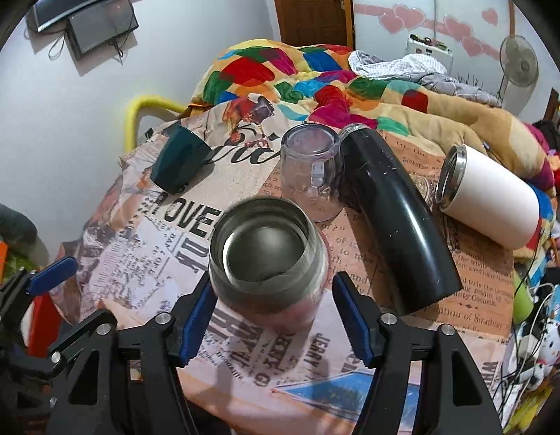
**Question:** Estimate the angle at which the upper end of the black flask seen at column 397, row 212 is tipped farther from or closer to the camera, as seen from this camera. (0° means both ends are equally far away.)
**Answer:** 31° farther

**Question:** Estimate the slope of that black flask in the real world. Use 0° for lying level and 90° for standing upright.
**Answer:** 0°

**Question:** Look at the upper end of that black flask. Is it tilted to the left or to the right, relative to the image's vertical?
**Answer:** left

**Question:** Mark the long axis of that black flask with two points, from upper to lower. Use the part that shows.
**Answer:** column 344, row 128 and column 435, row 304

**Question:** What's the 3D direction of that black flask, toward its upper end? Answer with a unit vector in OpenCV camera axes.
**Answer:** (-0.16, -0.80, 0.58)

